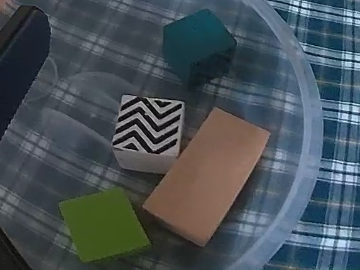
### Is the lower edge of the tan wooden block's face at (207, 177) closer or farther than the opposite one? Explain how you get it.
Normal (right, down, forward): [0.00, -0.37, -0.93]
Result: closer

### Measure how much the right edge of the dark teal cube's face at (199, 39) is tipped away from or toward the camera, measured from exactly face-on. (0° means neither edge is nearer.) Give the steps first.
Normal (right, down, forward): [0.02, -0.37, -0.93]
Result: 4 deg away

